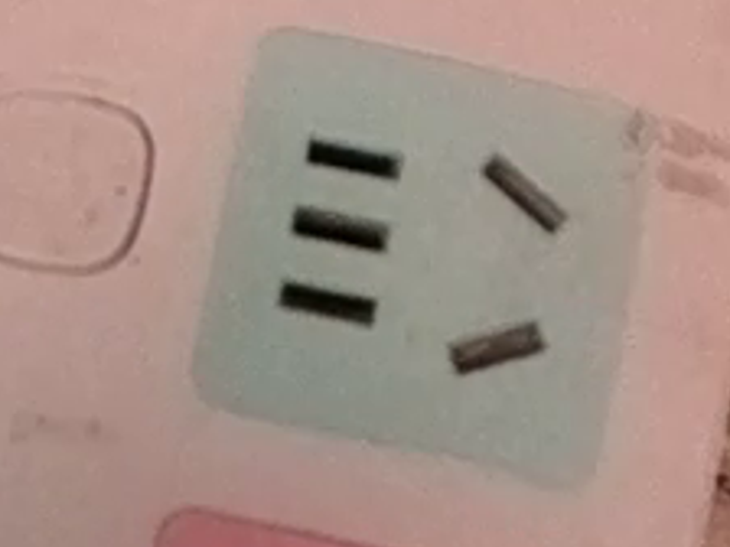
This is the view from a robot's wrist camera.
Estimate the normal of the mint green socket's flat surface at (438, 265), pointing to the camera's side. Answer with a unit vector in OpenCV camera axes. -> x=0.10, y=-0.22, z=-0.97
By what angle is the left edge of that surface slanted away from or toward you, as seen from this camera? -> 10° toward me
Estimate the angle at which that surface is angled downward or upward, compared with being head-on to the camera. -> 13° upward
